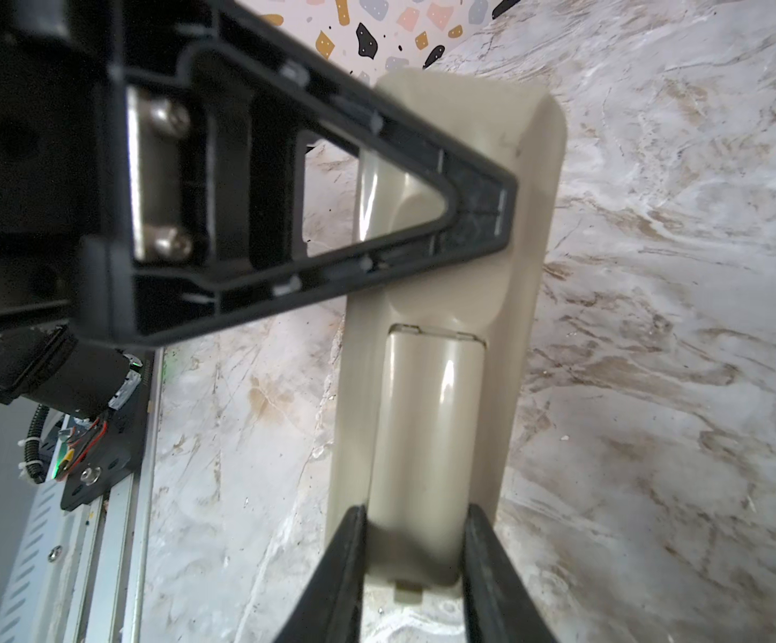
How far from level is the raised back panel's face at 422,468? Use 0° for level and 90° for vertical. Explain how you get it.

Normal (right, down, forward): x=-0.14, y=-0.01, z=-0.99
Up: x=-0.43, y=-0.57, z=-0.70
Result: 40 degrees

